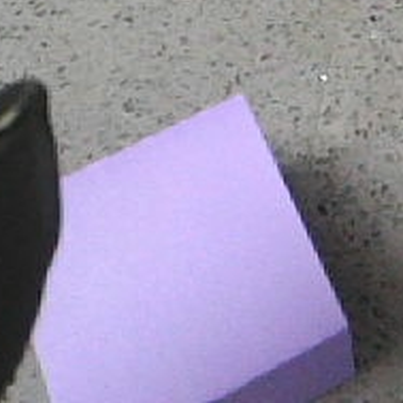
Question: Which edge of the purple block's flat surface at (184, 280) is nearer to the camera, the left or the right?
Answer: right

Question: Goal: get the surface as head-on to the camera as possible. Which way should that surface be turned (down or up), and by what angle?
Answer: turn it 13 degrees down

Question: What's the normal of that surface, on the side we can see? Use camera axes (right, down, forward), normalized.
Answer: [-0.14, -0.28, -0.95]

